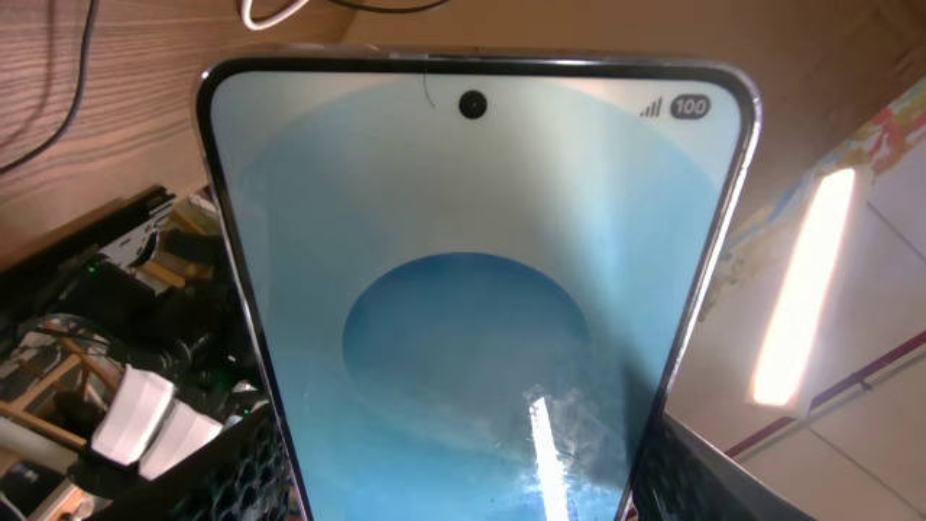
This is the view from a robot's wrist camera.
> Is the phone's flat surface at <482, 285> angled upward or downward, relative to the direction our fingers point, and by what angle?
1 deg downward
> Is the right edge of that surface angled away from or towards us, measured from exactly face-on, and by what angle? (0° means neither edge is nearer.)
0 deg
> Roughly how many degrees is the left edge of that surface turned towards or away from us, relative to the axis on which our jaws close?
2 deg away from us
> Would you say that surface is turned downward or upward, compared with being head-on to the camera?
downward
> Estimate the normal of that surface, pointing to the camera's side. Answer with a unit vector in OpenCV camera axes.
x=-0.04, y=0.45, z=-0.89
